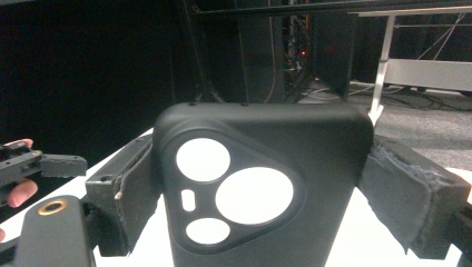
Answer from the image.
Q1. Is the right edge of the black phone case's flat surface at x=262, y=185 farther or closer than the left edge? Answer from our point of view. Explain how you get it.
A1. Normal (right, down, forward): [0.07, 0.36, -0.93]
Result: farther

